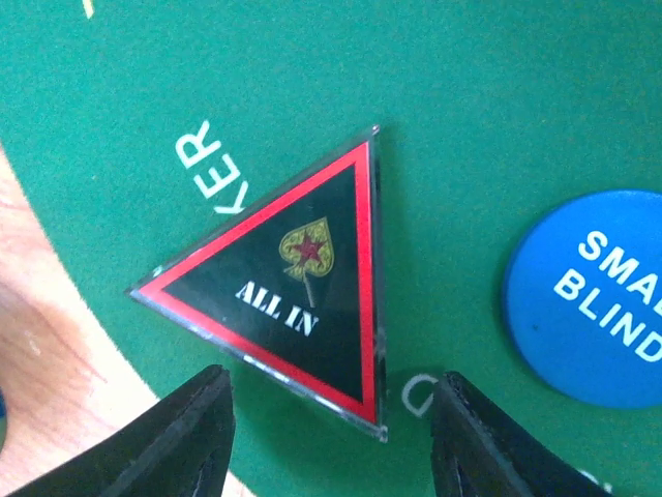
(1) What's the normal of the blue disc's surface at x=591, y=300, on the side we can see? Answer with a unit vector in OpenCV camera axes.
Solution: (-0.12, 0.05, -0.99)
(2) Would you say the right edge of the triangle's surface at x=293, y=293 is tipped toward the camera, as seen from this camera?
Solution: yep
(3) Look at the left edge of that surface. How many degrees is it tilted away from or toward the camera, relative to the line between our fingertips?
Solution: 5 degrees away
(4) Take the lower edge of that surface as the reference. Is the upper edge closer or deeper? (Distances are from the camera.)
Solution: closer
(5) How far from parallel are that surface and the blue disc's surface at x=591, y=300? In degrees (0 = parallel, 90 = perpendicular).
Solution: 2 degrees
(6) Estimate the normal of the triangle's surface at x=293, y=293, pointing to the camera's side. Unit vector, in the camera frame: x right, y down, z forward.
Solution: (-0.10, 0.08, -0.99)
